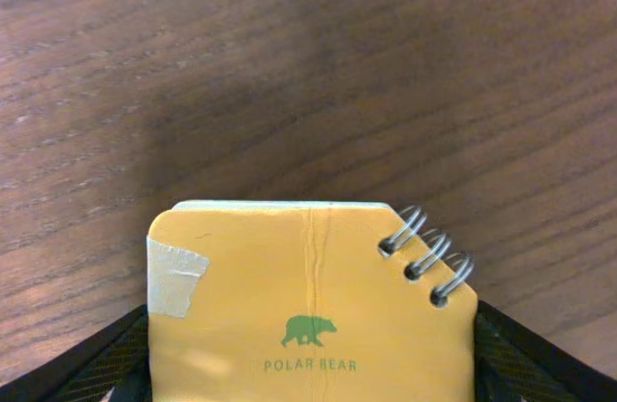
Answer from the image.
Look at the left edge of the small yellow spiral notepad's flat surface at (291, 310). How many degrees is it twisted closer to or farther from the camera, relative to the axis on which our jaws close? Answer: Closer by 2°.
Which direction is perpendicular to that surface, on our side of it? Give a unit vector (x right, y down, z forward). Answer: x=0.00, y=-0.06, z=-1.00
